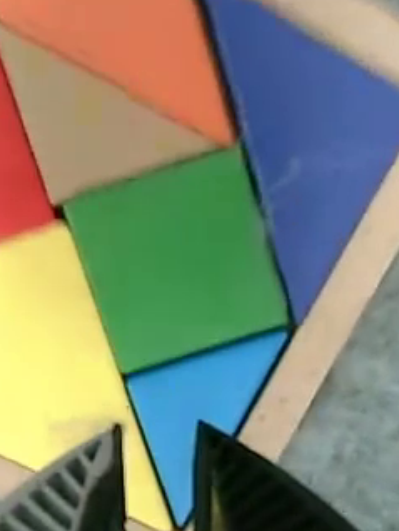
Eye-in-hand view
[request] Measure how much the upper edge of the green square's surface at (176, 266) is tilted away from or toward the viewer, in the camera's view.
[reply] Toward by 9°.
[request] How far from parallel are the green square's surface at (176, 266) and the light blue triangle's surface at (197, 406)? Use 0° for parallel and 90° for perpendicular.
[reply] 3°.
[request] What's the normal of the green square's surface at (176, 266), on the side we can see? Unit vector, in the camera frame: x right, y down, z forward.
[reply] [0.01, 0.15, -0.99]
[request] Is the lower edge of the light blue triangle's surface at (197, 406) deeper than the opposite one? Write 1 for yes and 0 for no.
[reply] 1
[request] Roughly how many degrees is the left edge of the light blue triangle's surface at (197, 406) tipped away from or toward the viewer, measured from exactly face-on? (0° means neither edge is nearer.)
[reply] Toward by 2°.
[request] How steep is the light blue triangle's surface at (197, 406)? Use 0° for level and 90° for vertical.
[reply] 2°.
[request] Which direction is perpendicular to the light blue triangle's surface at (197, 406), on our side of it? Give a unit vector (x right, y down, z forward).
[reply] [0.03, 0.20, -0.98]
